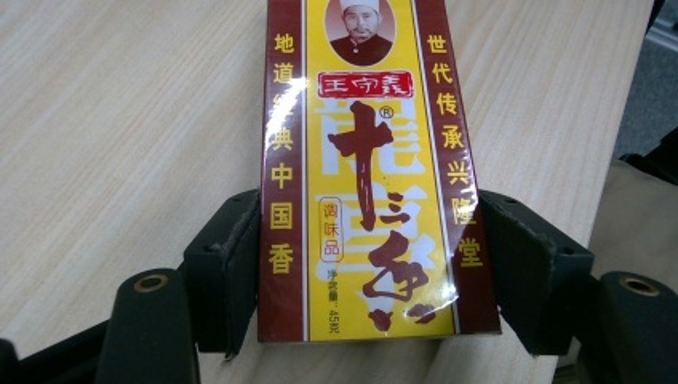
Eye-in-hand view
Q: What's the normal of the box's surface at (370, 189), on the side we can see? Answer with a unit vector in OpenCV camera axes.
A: x=0.03, y=-0.30, z=-0.95
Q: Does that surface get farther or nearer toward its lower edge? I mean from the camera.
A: Nearer
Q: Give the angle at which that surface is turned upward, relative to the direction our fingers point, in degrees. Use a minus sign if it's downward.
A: 35
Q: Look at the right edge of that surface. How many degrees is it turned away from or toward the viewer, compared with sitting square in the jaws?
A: 1 deg away
